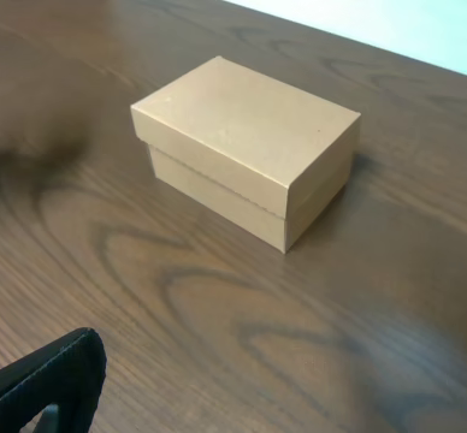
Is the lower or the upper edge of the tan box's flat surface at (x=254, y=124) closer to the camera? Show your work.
Normal (right, down, forward): [-0.08, -0.65, -0.75]
Result: lower
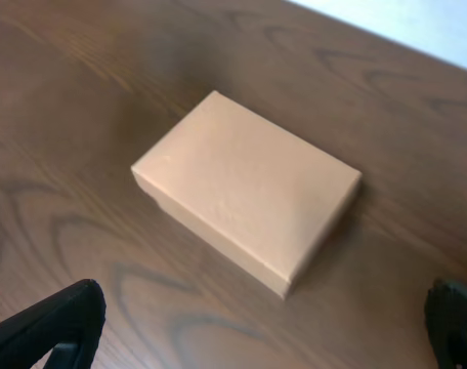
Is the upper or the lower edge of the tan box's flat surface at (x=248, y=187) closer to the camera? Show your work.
Normal (right, down, forward): [-0.09, -0.48, -0.87]
Result: lower
